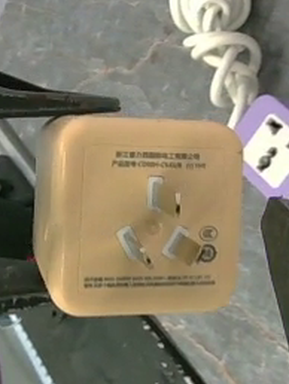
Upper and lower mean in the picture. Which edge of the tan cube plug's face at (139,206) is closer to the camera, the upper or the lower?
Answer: Upper.
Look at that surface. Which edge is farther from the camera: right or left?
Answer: Right.
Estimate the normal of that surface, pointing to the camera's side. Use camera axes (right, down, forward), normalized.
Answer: x=0.24, y=0.14, z=-0.96
